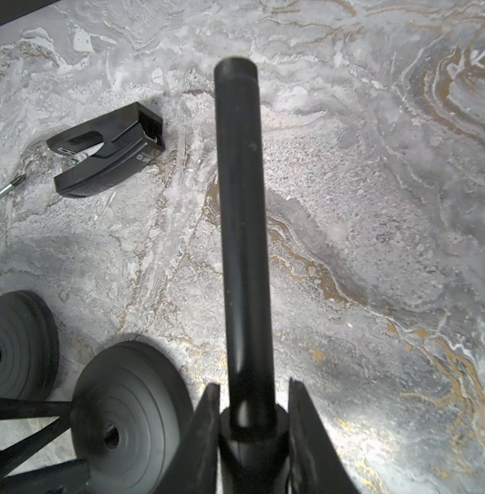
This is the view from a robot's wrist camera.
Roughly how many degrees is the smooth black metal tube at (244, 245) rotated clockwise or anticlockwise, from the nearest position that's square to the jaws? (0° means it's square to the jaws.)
Anticlockwise by 3 degrees.
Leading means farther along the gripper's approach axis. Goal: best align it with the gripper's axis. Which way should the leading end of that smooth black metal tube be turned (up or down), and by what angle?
Turn it down by 65 degrees.
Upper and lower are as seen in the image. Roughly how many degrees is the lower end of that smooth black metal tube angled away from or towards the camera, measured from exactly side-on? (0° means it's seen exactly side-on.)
Away by 2 degrees.
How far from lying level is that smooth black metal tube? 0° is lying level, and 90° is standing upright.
6 degrees.
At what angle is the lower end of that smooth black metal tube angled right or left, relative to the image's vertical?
Right by 2 degrees.
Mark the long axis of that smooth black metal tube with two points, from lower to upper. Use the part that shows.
(250, 436) and (237, 57)
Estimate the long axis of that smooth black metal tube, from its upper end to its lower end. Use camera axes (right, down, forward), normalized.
[0.04, 1.00, 0.03]
